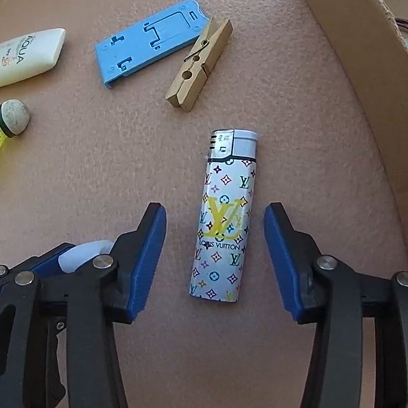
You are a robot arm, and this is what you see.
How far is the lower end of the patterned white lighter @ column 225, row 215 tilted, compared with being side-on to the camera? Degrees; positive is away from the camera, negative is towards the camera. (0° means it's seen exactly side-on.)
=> -1
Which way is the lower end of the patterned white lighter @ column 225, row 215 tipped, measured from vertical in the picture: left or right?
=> left
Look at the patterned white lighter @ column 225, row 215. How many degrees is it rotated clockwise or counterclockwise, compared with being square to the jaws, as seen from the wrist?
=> 9° clockwise
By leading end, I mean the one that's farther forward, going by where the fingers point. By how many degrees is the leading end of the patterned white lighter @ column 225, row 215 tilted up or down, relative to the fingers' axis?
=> 59° up
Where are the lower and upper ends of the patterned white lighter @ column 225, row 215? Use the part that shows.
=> column 212, row 300 and column 236, row 128
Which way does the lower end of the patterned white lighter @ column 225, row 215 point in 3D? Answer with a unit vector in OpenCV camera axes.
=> (-0.15, 0.99, -0.04)
